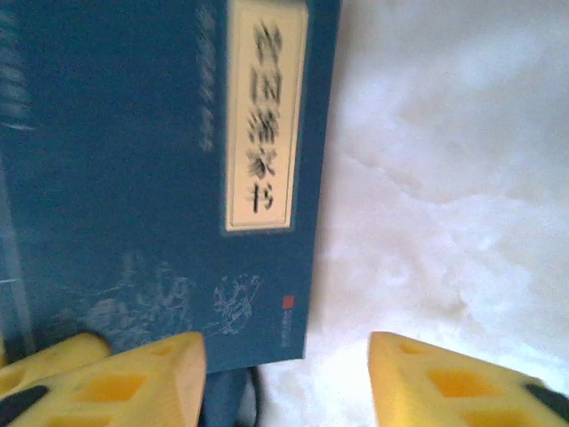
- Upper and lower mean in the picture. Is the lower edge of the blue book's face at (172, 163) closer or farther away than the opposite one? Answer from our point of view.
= farther away
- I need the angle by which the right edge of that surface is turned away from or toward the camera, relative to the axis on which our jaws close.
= away by 23 degrees
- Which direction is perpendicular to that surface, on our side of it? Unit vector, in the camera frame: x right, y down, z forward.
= [0.39, 0.28, -0.88]
